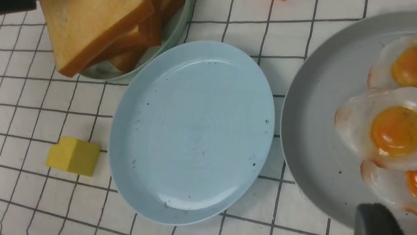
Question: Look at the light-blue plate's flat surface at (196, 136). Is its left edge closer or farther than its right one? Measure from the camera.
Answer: farther

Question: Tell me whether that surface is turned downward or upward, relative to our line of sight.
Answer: up

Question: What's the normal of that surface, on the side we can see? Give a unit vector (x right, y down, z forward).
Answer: (-0.50, -0.30, -0.81)

